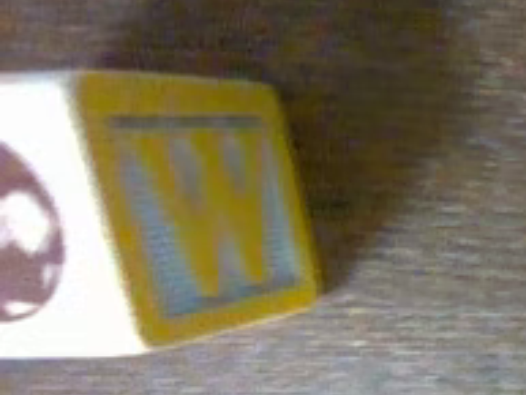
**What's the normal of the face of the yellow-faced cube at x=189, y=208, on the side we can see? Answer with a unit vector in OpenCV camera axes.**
[0.76, -0.09, -0.64]

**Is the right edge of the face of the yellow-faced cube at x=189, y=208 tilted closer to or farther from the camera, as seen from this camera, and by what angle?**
Farther by 47°.

